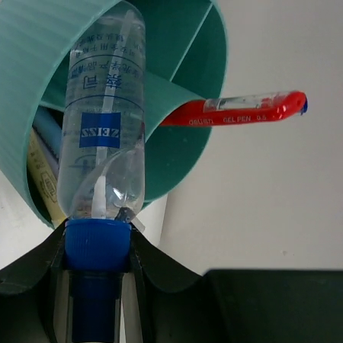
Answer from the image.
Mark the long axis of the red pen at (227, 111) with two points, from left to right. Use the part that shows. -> (159, 118) and (306, 103)
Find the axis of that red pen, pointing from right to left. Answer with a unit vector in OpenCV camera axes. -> x=-0.85, y=-0.05, z=0.53
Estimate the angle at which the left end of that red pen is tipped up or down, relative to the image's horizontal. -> Down by 5°
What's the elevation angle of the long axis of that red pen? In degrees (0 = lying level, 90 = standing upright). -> 61°
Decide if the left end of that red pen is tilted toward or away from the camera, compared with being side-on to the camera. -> Away
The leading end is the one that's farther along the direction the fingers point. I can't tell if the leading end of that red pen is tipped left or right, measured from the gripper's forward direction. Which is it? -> Left
